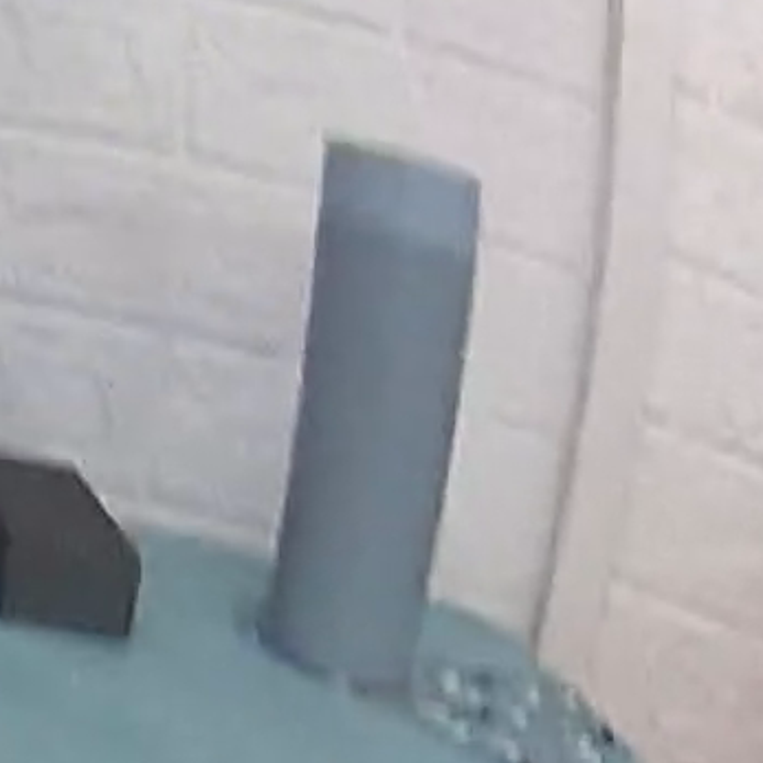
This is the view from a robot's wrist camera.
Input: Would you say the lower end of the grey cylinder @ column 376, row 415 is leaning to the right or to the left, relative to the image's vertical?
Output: left
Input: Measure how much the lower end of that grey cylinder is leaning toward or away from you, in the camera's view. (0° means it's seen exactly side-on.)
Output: away by 5 degrees
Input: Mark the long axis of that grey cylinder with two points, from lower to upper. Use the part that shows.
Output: column 329, row 676 and column 404, row 153
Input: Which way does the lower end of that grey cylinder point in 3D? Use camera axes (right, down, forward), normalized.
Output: [-0.21, 0.98, 0.06]
